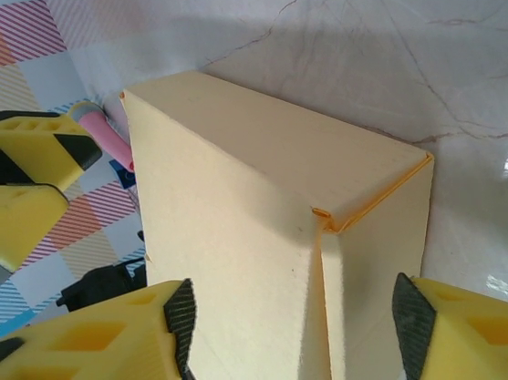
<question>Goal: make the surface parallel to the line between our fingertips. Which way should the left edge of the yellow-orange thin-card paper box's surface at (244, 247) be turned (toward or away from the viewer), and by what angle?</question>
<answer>turn it toward the viewer by 49 degrees</answer>
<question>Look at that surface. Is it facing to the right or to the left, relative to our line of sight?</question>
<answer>to the left</answer>
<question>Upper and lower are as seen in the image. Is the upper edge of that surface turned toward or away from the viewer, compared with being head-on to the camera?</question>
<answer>toward the viewer</answer>
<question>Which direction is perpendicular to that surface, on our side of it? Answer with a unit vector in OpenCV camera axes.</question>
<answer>x=-0.81, y=0.32, z=-0.49</answer>
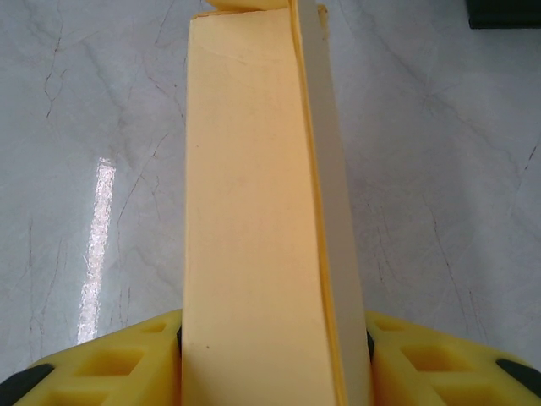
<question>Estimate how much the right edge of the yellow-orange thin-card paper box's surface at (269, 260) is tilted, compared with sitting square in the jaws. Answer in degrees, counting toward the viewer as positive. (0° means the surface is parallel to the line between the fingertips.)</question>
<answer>12</answer>
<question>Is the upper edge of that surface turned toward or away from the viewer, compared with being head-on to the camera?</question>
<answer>away from the viewer</answer>
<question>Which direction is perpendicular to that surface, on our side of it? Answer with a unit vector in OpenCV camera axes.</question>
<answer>x=-0.21, y=-0.31, z=-0.93</answer>
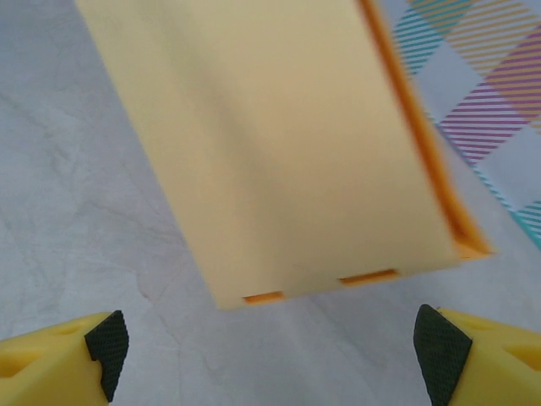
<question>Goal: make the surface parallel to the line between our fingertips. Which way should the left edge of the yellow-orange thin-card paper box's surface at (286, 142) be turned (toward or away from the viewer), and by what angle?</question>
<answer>turn it toward the viewer by 27 degrees</answer>
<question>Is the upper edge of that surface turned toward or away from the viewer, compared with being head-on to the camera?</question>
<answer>toward the viewer</answer>
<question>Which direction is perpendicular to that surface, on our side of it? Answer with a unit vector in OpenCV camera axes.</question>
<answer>x=-0.45, y=0.28, z=-0.85</answer>
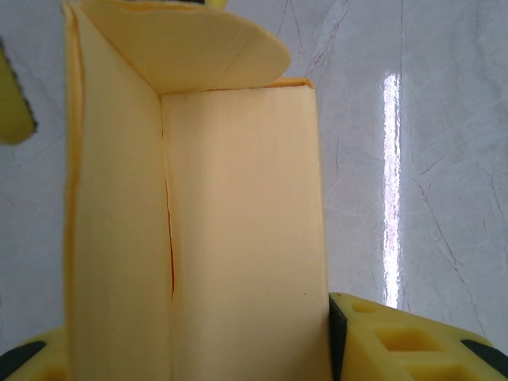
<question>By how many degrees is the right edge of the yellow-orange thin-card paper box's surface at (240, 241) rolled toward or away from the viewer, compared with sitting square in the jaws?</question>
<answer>away from the viewer by 3 degrees</answer>
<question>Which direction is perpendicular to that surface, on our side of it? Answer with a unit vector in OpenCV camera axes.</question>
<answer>x=0.07, y=-0.03, z=-1.00</answer>
